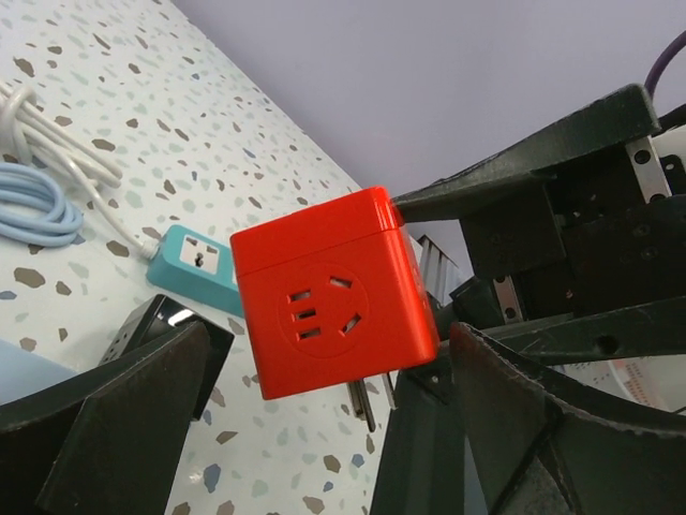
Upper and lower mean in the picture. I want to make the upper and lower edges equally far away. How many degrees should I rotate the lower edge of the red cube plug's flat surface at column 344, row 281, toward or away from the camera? turn it away from the camera by 4 deg
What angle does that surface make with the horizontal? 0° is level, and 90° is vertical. 66 deg
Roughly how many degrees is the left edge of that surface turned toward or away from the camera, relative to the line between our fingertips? away from the camera by 13 deg
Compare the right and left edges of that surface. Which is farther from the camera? the left edge
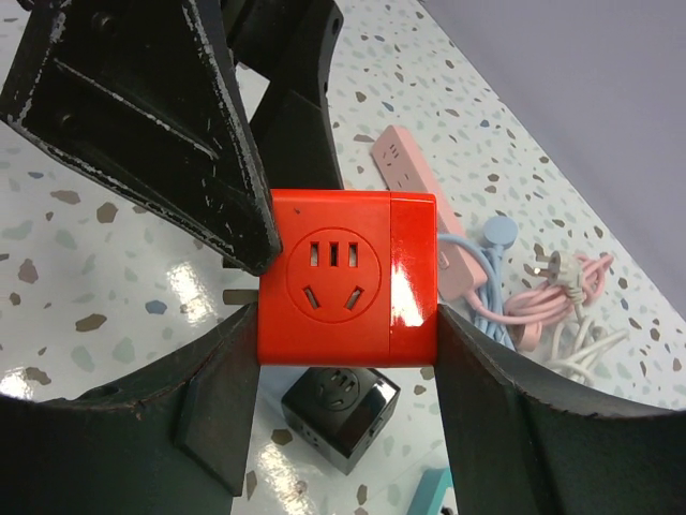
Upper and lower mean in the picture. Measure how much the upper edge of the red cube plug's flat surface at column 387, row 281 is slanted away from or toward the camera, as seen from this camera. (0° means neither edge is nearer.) away from the camera by 4 deg
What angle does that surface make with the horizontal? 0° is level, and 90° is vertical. 29 deg
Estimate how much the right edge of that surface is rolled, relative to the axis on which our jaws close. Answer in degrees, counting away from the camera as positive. 2
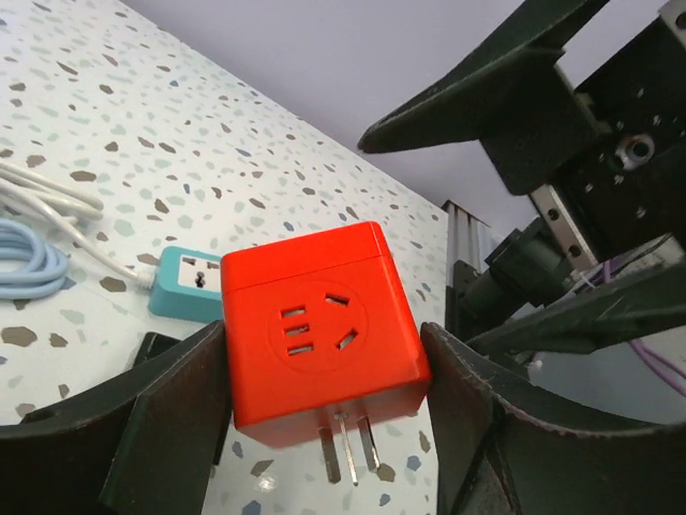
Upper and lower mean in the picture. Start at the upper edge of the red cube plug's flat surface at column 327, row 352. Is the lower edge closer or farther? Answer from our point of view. closer
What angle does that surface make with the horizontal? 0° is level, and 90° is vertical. 36 deg
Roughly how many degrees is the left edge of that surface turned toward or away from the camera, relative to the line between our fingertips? away from the camera by 3 deg
